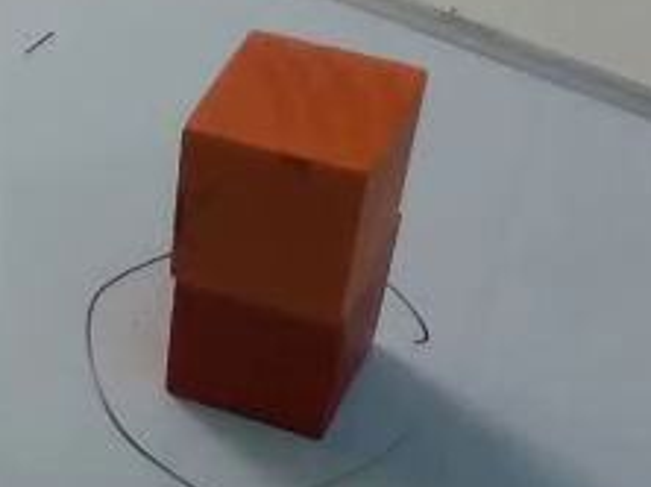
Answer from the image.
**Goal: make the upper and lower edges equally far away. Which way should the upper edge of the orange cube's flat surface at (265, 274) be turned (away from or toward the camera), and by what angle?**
Turn it away from the camera by 40 degrees.

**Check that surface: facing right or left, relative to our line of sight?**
Left.

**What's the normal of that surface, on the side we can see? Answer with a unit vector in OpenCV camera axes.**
(-0.25, 0.61, -0.75)

